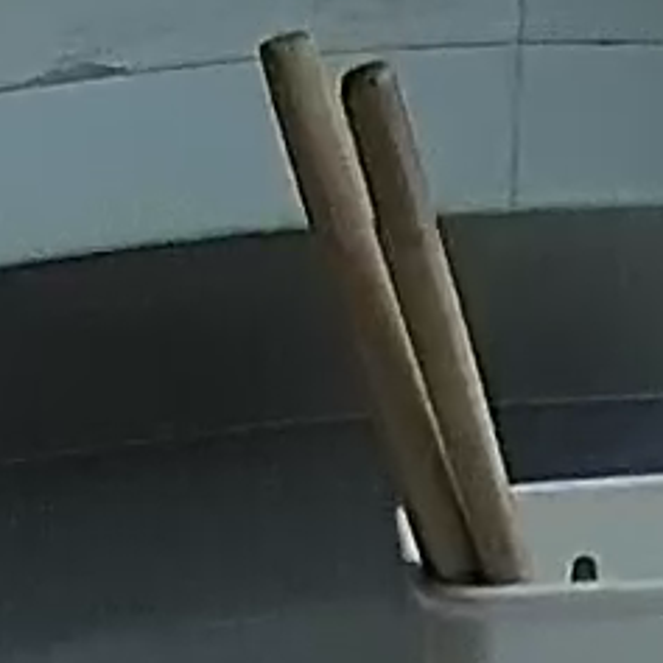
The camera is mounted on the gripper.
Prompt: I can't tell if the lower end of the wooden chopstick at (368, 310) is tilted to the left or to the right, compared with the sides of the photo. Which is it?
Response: To the right.

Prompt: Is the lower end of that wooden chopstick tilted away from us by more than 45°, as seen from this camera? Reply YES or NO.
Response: NO

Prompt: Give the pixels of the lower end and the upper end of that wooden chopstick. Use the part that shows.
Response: (460, 588) and (283, 33)

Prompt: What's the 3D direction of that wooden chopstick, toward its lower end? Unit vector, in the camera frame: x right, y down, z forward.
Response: [0.30, 0.81, 0.50]

